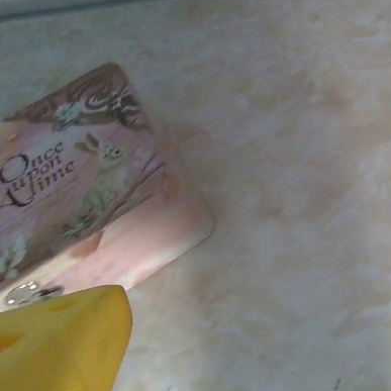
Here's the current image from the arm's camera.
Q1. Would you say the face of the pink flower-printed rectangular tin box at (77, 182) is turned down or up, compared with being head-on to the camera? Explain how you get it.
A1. Normal (right, down, forward): [-0.45, -0.46, -0.76]
Result: up

